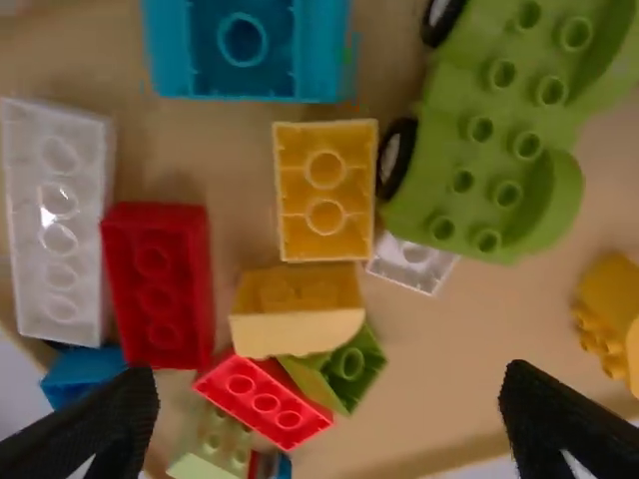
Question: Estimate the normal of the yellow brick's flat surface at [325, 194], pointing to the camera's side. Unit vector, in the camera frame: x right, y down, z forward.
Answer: (0.04, 0.39, -0.92)

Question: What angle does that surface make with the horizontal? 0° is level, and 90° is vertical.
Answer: 3°

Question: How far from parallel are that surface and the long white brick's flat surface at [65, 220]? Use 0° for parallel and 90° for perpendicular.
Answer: 3°

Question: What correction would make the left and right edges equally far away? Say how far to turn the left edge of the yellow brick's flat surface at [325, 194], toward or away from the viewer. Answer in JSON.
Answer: {"turn": "away", "degrees": 4}

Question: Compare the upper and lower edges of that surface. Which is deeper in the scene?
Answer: The lower edge

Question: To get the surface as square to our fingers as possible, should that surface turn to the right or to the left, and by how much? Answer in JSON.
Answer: {"turn": "left", "degrees": 4}

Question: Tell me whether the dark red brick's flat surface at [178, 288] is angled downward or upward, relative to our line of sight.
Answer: Down

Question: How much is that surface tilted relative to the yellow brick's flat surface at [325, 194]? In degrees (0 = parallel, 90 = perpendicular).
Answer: 1°

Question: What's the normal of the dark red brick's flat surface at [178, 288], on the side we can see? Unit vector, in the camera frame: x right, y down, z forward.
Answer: (0.06, 0.37, -0.93)

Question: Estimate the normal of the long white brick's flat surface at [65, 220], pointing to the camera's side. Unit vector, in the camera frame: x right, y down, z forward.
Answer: (0.02, 0.43, -0.90)

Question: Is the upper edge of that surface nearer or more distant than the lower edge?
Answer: Nearer

